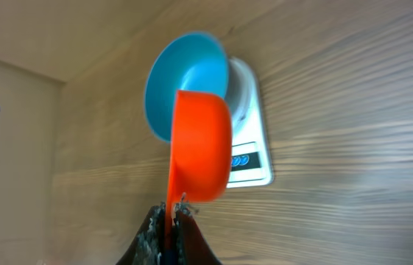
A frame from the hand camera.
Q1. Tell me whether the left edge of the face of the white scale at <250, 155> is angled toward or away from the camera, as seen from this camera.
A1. Away

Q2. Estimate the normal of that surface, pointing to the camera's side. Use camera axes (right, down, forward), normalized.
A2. x=-0.58, y=-0.04, z=-0.81

